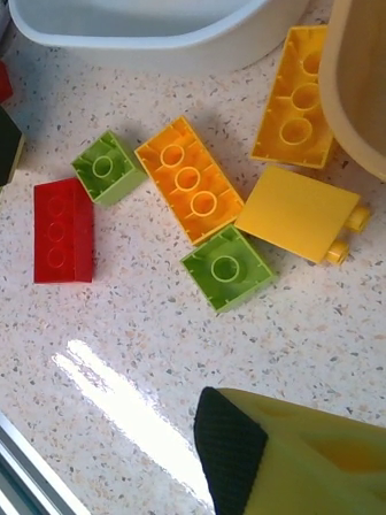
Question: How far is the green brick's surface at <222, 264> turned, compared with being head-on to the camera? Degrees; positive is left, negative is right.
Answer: 8

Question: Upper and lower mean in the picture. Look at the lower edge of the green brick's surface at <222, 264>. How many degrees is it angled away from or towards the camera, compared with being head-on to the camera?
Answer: Towards by 7 degrees.

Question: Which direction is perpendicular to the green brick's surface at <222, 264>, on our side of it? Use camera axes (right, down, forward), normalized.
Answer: [-0.20, -0.14, -0.97]

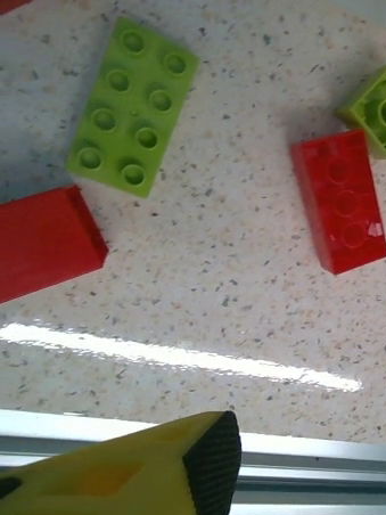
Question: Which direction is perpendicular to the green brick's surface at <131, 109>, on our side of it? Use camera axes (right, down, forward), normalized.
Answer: [0.10, 0.15, -0.98]

